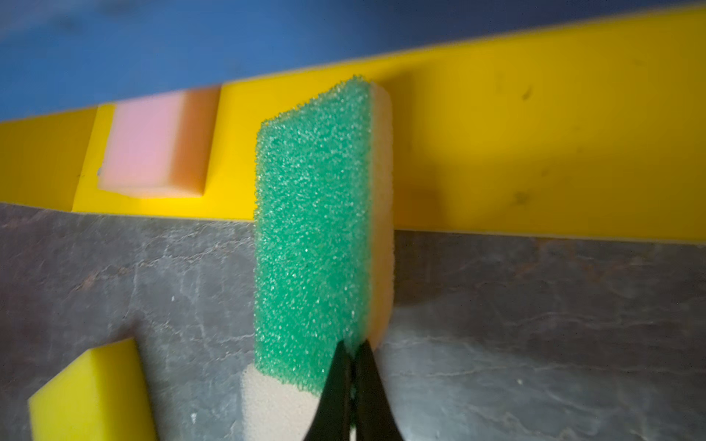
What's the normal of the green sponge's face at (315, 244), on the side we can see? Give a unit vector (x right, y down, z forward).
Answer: x=-0.53, y=-0.11, z=-0.84
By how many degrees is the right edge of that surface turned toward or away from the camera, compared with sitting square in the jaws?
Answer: 34 degrees toward the camera.
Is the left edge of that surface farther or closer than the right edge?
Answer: Farther.
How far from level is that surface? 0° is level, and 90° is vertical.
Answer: 16 degrees.
